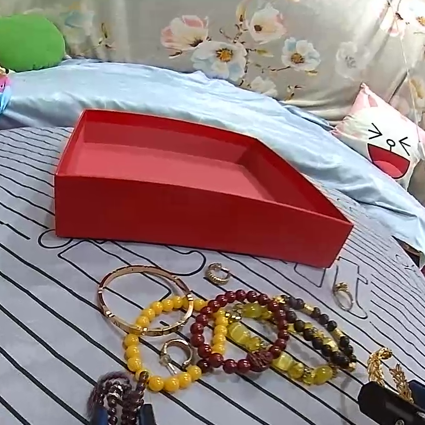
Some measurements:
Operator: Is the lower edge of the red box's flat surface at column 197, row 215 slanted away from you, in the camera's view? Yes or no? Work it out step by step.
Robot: Normal (right, down, forward): [0.23, 0.52, -0.82]
Result: yes
